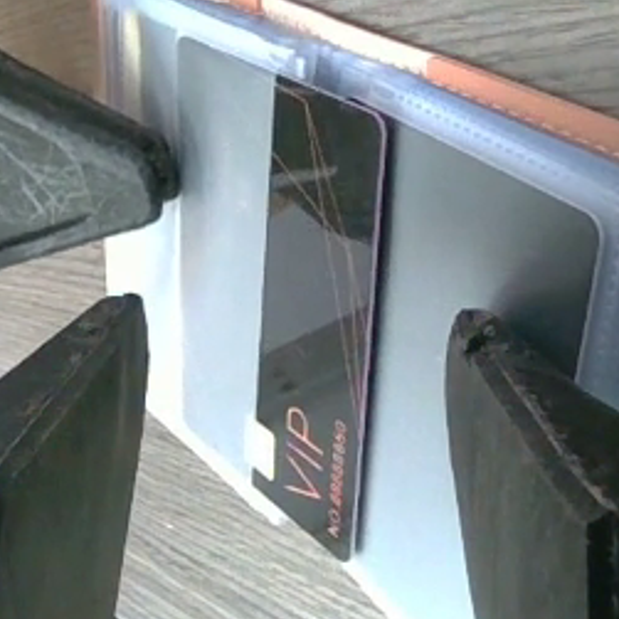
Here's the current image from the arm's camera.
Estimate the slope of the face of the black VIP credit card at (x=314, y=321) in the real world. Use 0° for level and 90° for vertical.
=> 4 deg
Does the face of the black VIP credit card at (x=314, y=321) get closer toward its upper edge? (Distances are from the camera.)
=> yes
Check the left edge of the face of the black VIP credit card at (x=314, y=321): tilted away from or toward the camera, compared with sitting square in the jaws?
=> away
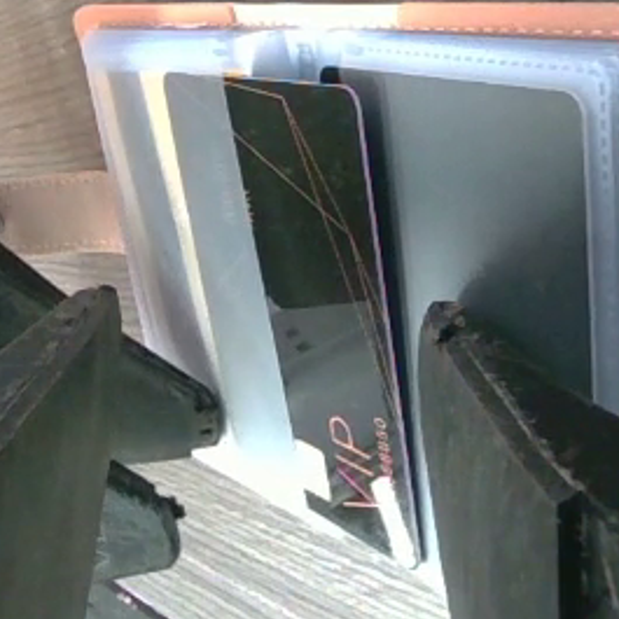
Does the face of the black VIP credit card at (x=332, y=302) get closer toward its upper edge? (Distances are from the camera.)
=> yes
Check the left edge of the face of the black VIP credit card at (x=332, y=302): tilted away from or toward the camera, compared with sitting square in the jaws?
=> away
